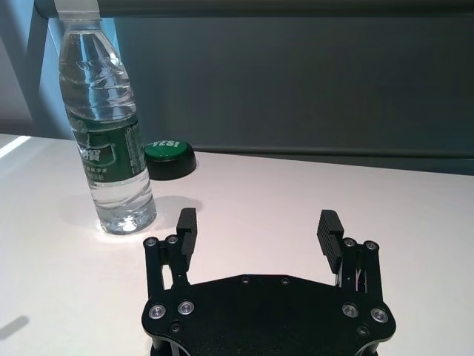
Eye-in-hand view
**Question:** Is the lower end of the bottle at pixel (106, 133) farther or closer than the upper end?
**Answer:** farther

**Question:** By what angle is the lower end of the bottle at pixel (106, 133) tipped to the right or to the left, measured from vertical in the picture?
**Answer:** to the right by 14 degrees

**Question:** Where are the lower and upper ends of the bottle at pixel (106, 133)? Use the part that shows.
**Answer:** (131, 232) and (78, 18)

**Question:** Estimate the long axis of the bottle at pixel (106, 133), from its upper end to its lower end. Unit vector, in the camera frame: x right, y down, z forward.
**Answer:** (0.03, 0.89, 0.46)

